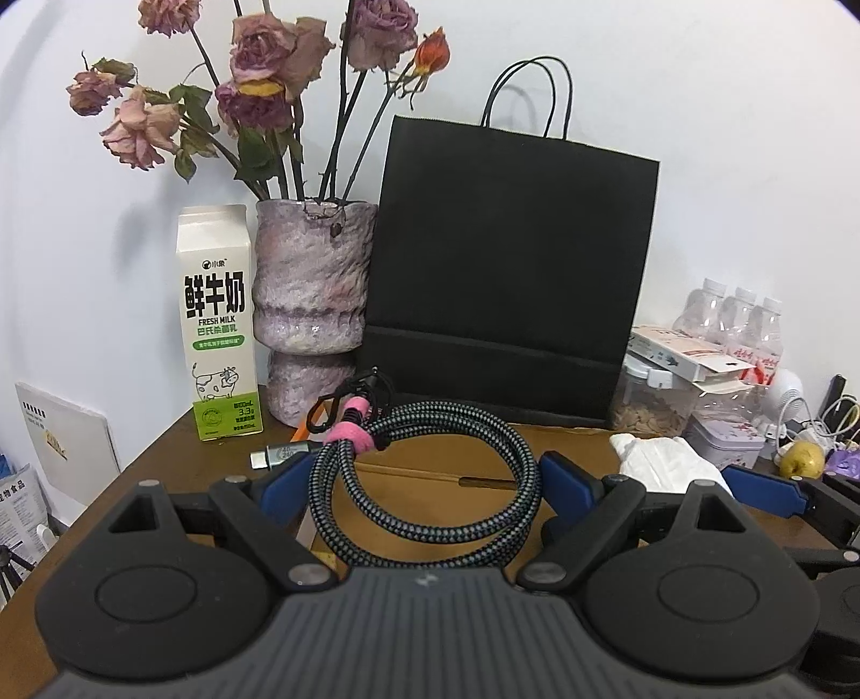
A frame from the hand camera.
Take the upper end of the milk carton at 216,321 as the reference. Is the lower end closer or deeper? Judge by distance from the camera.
deeper
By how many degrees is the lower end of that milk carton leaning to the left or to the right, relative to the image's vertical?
4° right
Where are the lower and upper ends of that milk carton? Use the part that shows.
230,437 and 213,205
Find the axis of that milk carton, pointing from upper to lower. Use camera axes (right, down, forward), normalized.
(-0.08, 0.94, 0.32)
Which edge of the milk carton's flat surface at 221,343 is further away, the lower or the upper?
lower
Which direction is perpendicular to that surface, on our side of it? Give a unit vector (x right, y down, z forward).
(0.52, 0.34, -0.79)
